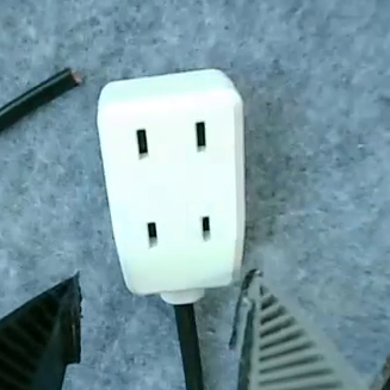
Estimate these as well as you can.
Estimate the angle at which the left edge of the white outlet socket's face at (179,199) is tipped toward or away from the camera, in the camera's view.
toward by 3°
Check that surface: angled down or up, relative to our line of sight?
down
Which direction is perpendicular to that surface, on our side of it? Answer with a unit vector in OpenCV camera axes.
[0.07, 0.37, -0.92]
